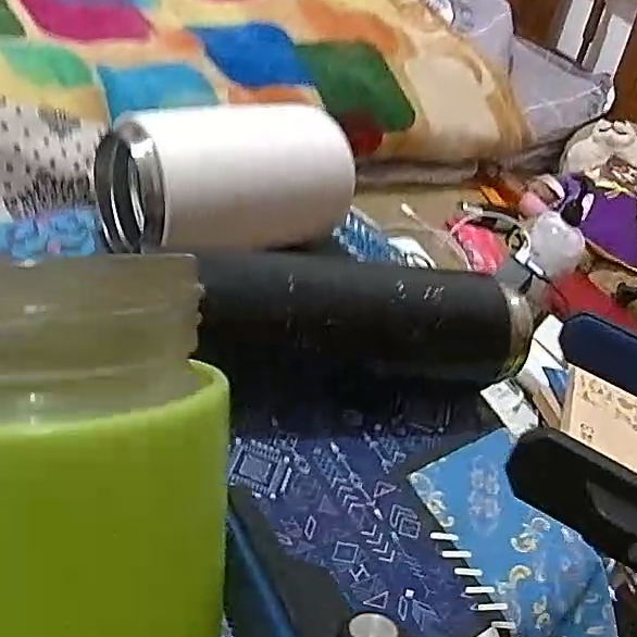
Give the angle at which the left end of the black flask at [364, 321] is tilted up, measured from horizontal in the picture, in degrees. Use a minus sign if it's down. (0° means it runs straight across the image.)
6

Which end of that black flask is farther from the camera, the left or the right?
right

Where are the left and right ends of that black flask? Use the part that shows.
[194, 304] and [532, 340]

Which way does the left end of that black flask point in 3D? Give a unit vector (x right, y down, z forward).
x=-0.90, y=-0.09, z=-0.42

